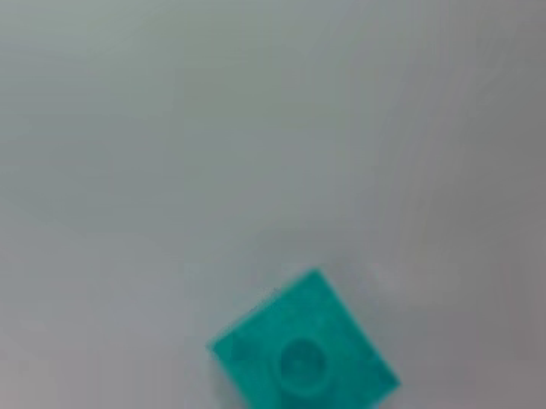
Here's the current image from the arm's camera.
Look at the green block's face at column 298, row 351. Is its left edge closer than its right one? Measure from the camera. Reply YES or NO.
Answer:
YES
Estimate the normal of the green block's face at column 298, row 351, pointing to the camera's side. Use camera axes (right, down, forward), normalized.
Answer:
(0.18, -0.08, -0.98)
